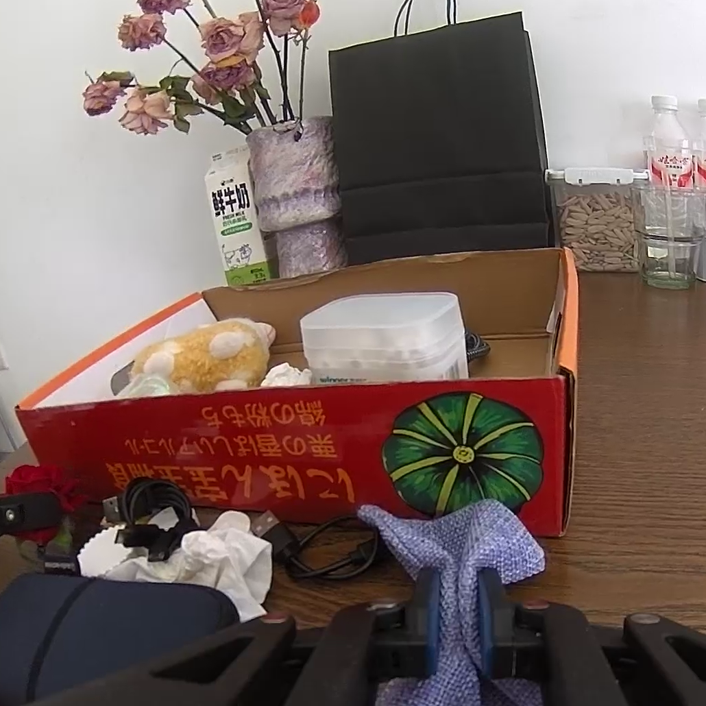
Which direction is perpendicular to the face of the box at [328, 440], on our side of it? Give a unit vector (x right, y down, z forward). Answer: x=-0.36, y=0.39, z=-0.85
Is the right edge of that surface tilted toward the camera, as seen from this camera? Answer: yes
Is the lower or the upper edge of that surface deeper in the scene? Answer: the lower edge
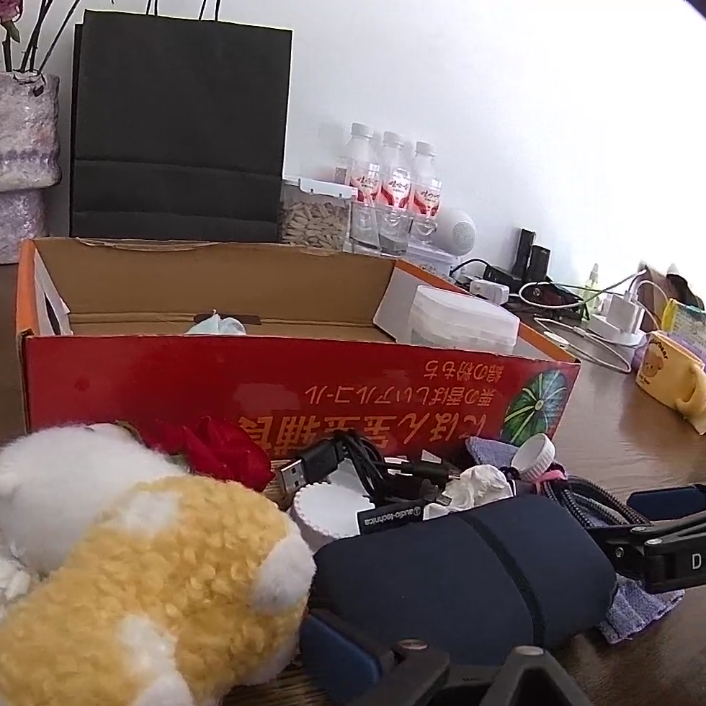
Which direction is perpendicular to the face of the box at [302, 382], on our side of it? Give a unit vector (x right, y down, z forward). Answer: x=0.49, y=0.40, z=-0.78
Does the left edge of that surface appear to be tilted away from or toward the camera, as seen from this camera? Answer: toward the camera
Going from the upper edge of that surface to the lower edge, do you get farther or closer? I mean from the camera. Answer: farther
